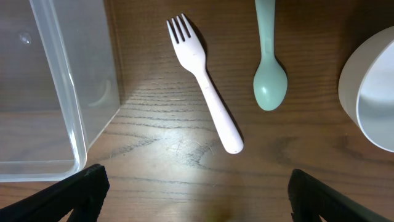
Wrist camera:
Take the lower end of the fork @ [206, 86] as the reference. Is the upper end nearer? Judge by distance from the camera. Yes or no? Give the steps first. Ends: upper [174, 16]; lower [236, 153]
Axis, lower to upper (right, down, forward): (-0.42, -0.83, -0.37)
Result: Yes.
